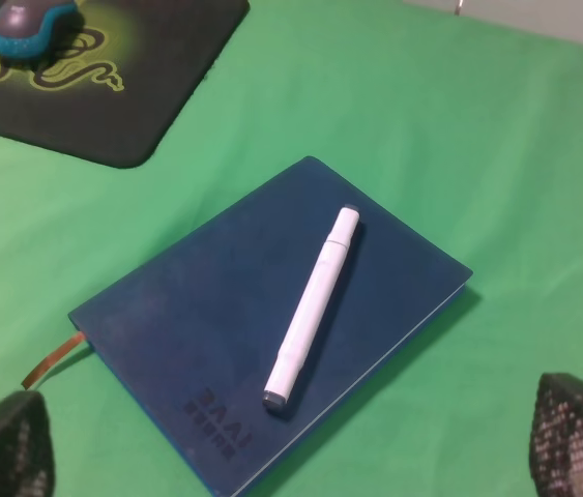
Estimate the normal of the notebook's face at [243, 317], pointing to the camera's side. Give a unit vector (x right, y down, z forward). (0.01, -0.60, -0.80)
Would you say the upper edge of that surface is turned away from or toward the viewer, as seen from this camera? Away
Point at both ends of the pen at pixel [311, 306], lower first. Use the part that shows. [268, 409] and [353, 206]
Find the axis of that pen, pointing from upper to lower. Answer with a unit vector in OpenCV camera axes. (-0.35, 0.76, -0.55)
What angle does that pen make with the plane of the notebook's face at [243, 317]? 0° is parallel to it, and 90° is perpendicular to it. 2°
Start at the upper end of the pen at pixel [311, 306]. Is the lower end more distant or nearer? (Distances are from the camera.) Nearer
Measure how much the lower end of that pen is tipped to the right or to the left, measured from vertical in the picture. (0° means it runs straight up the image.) Left by 23°
